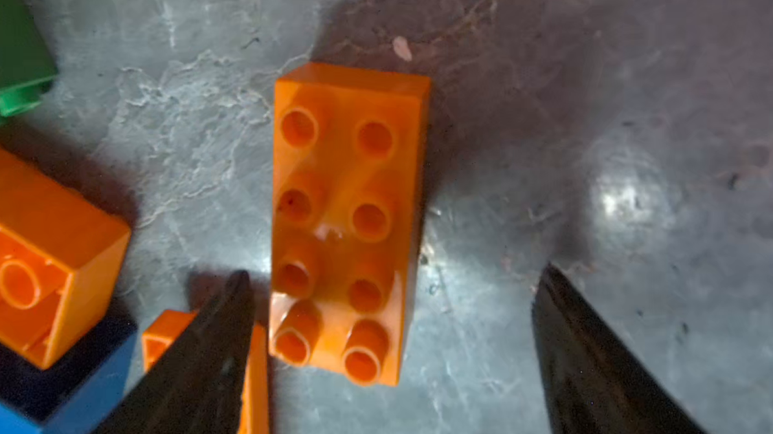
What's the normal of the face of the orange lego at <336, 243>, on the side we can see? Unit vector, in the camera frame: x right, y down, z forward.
[-0.17, 0.40, -0.90]
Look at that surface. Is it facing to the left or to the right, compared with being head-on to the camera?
to the left
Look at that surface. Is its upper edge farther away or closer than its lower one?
closer
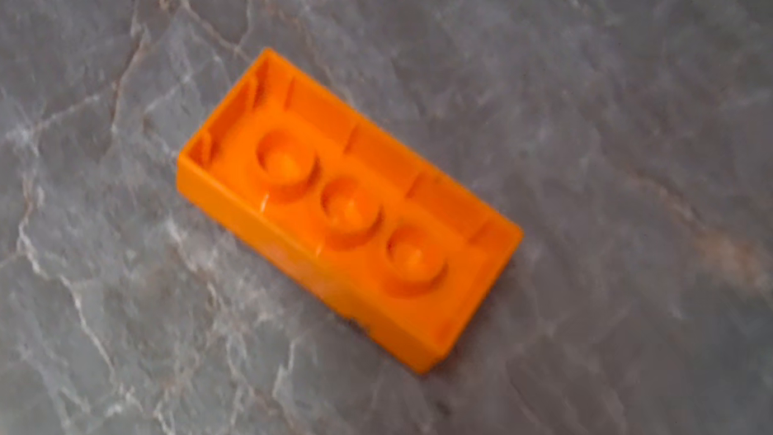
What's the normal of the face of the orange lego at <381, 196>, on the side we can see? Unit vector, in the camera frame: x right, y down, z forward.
[0.30, -0.51, -0.81]
